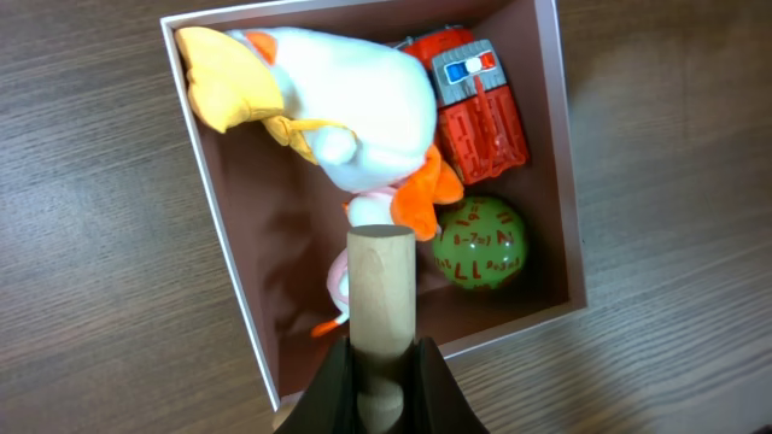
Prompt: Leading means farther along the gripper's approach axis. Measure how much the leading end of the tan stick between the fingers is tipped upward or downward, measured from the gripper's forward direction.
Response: 67° up

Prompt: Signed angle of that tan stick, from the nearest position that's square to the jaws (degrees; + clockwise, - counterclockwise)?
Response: -2

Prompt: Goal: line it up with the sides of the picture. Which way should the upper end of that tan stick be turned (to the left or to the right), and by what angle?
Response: Turn it 1° right

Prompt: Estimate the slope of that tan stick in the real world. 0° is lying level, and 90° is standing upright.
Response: 5°

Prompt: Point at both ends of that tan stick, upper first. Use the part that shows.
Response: (x=379, y=225) and (x=383, y=433)

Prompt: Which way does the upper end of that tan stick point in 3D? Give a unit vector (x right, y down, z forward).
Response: x=-0.01, y=-1.00, z=-0.05

